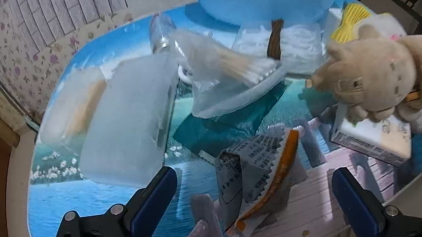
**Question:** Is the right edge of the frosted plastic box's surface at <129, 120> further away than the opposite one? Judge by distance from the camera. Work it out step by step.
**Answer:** Normal (right, down, forward): x=-0.13, y=-0.54, z=-0.83
Result: Nope.

